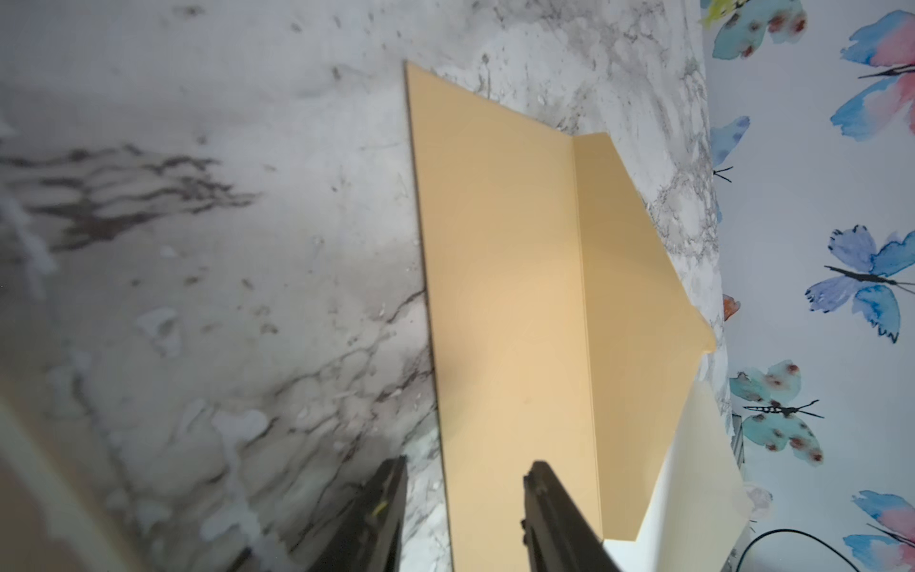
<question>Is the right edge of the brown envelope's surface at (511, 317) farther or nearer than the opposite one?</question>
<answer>farther</answer>
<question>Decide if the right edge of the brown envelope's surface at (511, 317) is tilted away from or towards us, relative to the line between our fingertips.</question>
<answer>away</answer>
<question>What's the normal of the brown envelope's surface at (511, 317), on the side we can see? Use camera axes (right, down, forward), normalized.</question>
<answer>x=0.66, y=-0.03, z=-0.75</answer>
